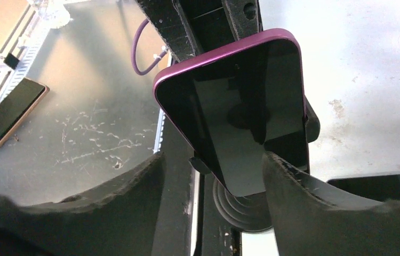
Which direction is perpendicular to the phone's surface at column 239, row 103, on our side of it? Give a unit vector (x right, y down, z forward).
[0.07, 0.76, -0.65]
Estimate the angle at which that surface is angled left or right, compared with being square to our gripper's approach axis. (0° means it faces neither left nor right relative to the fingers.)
Right by 6 deg.
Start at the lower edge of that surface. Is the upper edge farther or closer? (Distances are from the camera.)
Closer.
